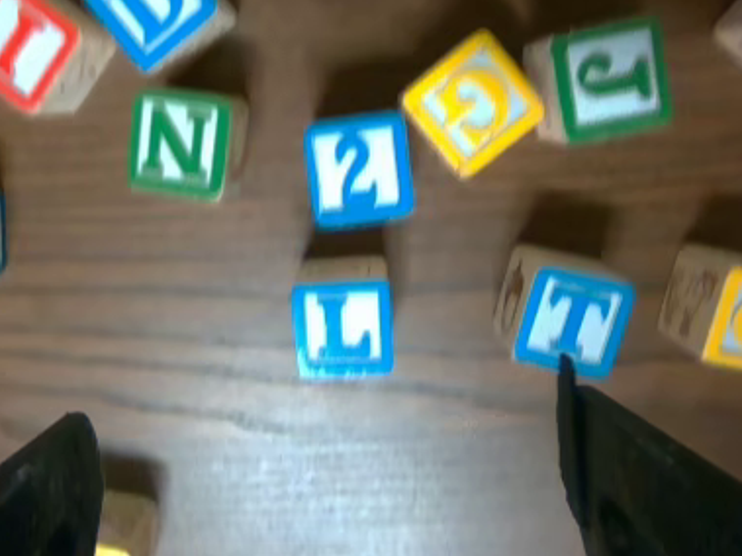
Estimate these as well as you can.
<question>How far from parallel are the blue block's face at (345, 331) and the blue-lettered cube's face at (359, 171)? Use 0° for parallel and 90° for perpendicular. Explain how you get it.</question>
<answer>Normal (right, down, forward): x=0.02, y=0.27, z=-0.96
Other normal: x=0.00, y=0.27, z=-0.96
Result: 1 deg</answer>
